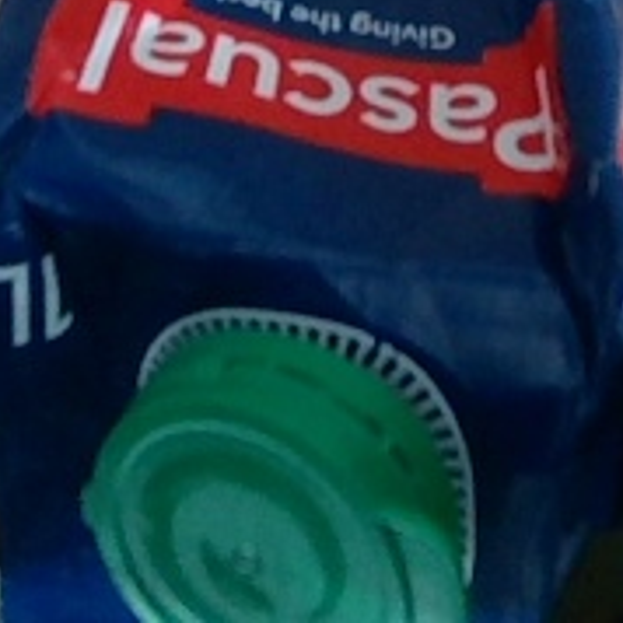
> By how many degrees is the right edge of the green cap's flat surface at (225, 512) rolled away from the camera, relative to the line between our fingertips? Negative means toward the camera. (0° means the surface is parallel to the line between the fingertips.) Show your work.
Normal (right, down, forward): x=-0.30, y=0.60, z=-0.74
Line between the fingertips: x=1.00, y=0.00, z=-0.07
Result: -15
